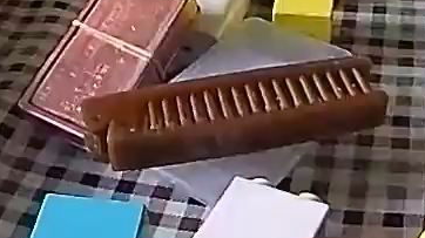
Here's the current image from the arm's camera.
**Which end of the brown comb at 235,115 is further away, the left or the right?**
Right.

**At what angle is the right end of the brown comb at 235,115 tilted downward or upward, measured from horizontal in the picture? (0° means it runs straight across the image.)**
Up by 9°.

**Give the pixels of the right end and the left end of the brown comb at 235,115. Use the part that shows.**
385,85 and 83,135

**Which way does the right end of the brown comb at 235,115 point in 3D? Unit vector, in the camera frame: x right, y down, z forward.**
[0.98, -0.15, 0.14]

